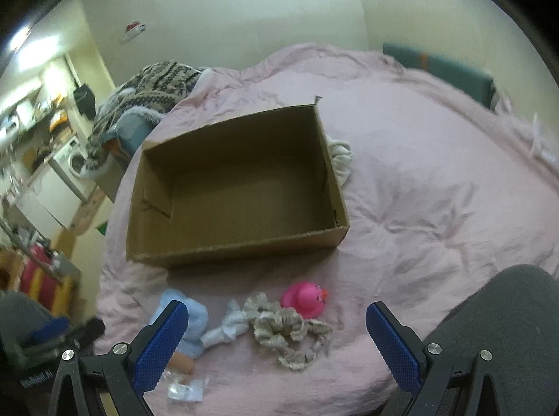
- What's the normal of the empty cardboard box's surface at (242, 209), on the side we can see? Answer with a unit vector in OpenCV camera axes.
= (-0.15, -0.41, -0.90)
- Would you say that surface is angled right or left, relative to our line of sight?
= left
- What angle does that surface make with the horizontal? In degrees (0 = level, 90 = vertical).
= 22 deg
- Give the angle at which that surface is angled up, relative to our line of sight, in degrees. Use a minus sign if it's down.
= 25
